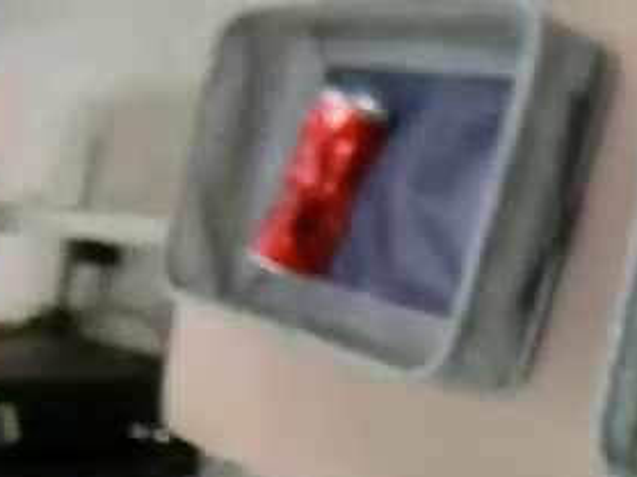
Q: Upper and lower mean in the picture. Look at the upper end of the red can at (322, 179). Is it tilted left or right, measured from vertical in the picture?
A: Right
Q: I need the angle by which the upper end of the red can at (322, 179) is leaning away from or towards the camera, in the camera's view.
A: Towards the camera by 11 degrees
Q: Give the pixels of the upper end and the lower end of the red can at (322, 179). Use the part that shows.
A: (360, 90) and (287, 270)
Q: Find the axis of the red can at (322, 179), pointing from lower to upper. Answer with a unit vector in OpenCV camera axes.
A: x=0.33, y=-0.91, z=-0.25
